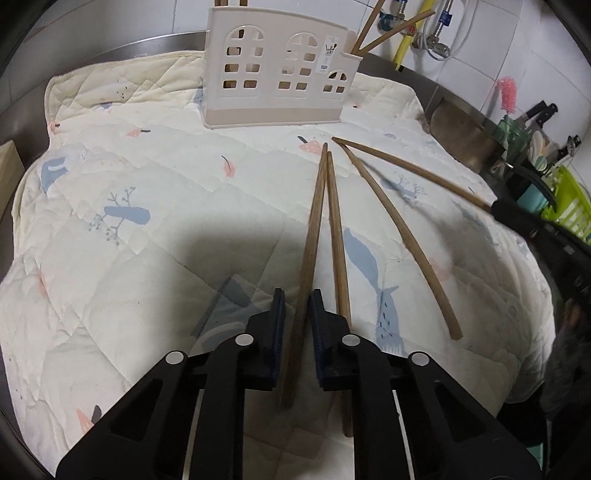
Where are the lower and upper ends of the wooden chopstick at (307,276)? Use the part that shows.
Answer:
(284,407) and (325,143)
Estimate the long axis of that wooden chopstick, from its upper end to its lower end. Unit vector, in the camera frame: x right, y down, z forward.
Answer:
x=-0.16, y=0.78, z=-0.60
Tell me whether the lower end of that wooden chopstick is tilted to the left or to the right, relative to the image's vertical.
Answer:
left
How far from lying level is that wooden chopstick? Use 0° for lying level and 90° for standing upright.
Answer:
1°
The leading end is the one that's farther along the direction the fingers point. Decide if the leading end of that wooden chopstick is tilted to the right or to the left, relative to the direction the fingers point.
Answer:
right
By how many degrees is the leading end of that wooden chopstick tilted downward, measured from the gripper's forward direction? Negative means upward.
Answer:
-37
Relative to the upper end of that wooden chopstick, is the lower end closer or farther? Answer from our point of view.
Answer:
closer
